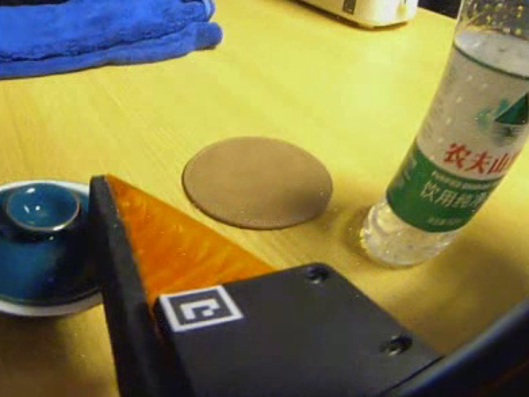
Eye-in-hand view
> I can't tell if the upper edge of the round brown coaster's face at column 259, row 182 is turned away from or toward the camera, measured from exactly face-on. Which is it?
away
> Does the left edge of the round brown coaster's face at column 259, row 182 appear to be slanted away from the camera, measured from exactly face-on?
no
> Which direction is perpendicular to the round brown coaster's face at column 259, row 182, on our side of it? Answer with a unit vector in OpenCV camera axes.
[0.24, -0.71, -0.66]
